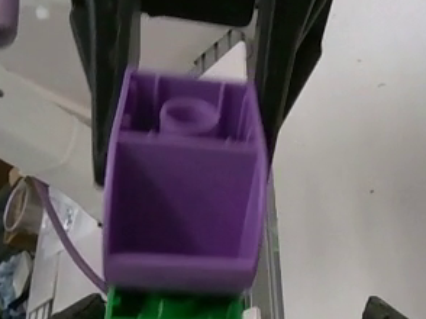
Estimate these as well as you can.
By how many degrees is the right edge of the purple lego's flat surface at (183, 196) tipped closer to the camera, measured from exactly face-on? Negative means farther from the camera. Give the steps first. Normal (right, down, forward): [0.08, 0.08, -0.99]
Result: -2
